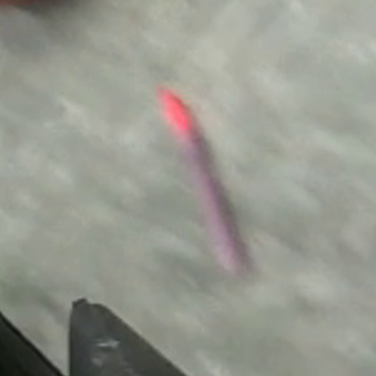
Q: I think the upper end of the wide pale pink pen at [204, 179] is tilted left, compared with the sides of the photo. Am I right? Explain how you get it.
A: Ends: upper [171, 85]; lower [238, 273]
Result: Yes
